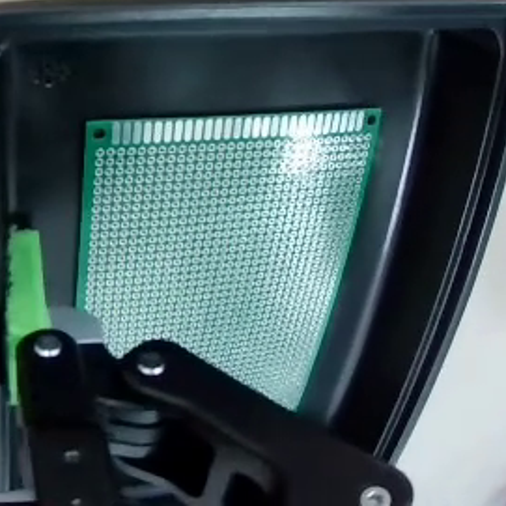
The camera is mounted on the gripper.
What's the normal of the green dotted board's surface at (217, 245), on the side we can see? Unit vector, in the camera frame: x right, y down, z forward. (0.36, 0.57, -0.74)
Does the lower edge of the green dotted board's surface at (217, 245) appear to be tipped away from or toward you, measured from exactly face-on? Away.
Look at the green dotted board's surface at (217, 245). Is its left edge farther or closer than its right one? Closer.
